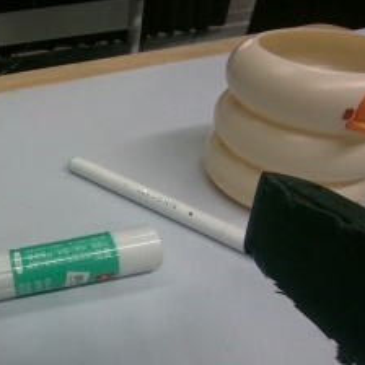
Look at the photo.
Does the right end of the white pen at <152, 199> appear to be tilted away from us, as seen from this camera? No
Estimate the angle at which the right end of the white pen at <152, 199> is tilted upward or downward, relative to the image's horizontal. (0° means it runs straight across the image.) Downward by 25°
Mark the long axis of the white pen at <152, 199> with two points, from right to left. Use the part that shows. <247, 243> and <69, 161>
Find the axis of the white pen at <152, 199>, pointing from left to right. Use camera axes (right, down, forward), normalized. (0.89, 0.39, -0.22)
